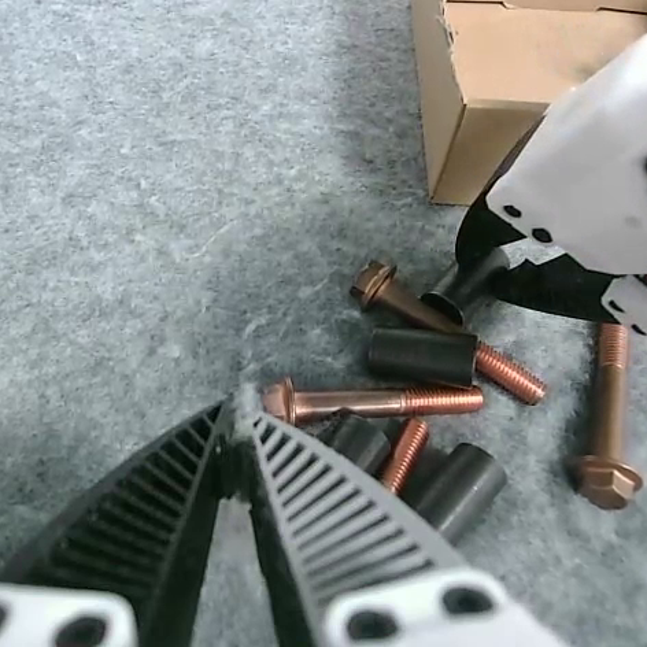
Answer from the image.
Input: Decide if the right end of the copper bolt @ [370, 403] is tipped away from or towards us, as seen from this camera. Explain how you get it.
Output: Ends: right [483, 400]; left [263, 406]
Axis, left to right (right, down, forward): x=0.99, y=-0.02, z=0.15
Result: away
